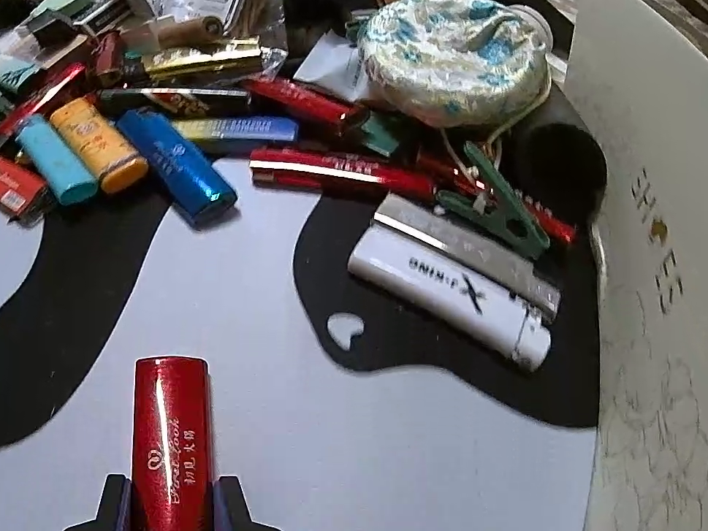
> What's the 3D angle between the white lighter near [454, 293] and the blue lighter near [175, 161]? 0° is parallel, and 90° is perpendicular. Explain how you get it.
Ends: left [355, 243]; right [547, 351]
Axis, right to left (right, down, forward): (-0.88, -0.41, 0.24)
Other ends: upper [131, 107]; lower [218, 217]
Other axis, lower to upper: (-0.57, -0.75, 0.33)
Result: 27°.
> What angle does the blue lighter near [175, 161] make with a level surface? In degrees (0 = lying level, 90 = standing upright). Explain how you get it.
Ends: upper [131, 107]; lower [218, 217]
Axis, lower to upper (right, down, forward): (-0.57, -0.75, 0.33)
Up: (0.13, -0.59, -0.80)
Result: 6°.
